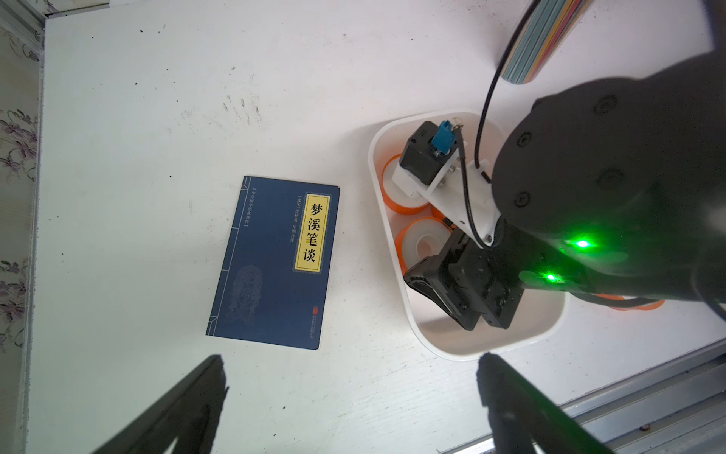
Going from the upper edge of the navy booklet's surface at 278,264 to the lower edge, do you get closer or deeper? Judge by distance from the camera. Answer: Closer
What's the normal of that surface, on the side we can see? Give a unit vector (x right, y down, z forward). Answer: x=0.01, y=-0.29, z=-0.96
